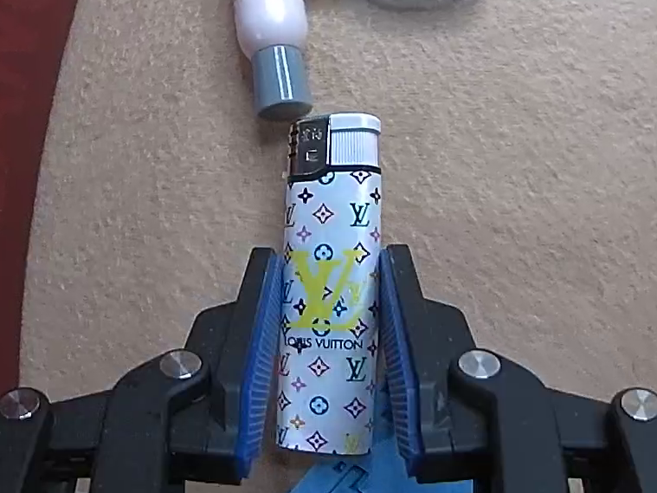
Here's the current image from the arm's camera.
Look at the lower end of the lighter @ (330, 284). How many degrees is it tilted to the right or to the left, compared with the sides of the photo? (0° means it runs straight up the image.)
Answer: 1 degree left
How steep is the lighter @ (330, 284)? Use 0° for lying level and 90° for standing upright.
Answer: 1 degree
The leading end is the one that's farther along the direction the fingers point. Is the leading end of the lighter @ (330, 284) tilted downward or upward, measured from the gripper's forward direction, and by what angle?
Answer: 59 degrees up
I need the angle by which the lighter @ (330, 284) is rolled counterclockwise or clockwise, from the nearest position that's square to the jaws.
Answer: 2 degrees CW
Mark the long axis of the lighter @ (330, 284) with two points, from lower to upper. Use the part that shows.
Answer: (326, 453) and (335, 113)
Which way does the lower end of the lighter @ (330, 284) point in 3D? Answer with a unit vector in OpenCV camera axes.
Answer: x=-0.03, y=1.00, z=-0.06
